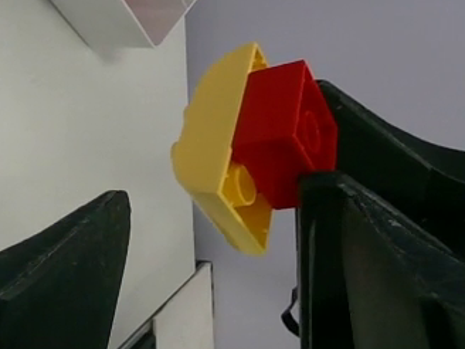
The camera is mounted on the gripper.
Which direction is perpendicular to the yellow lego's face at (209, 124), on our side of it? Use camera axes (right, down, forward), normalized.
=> [-0.40, -0.61, -0.69]
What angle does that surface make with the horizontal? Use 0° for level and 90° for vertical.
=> 80°
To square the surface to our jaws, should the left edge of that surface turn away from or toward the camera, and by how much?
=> turn it toward the camera by 22°
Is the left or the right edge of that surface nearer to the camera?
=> right
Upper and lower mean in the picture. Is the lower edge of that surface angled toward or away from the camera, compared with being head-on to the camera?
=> toward
